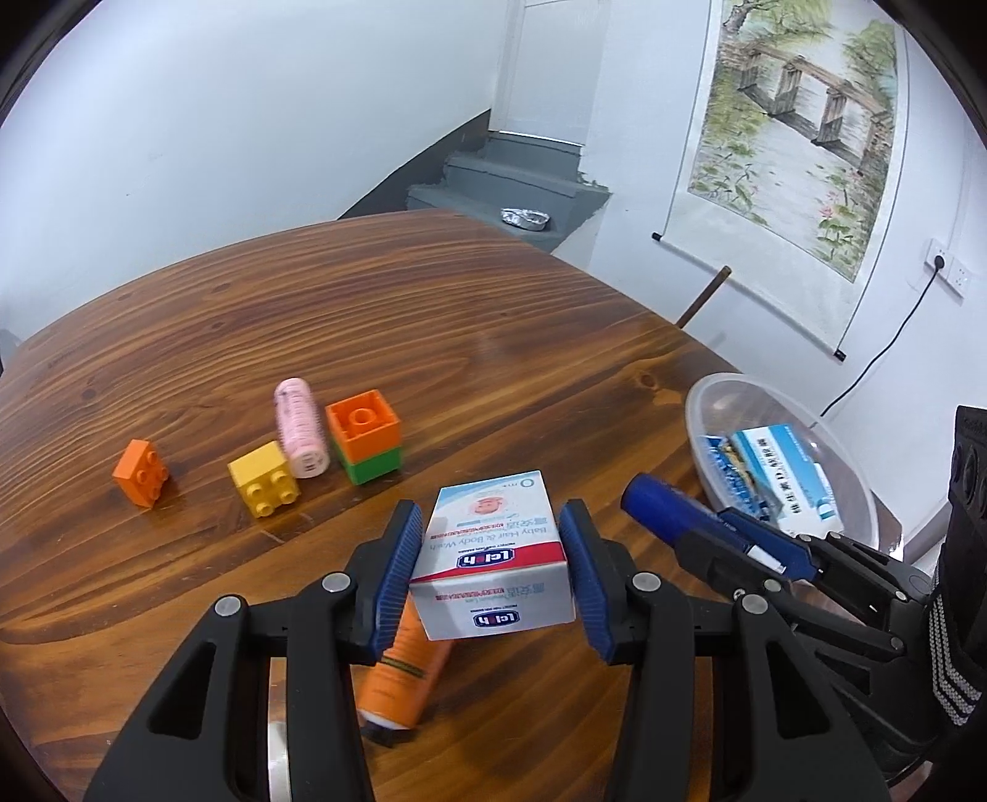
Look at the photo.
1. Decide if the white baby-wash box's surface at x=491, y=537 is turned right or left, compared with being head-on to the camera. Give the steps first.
Normal (right, down, forward): x=-0.21, y=-0.94, z=-0.27
Result: left
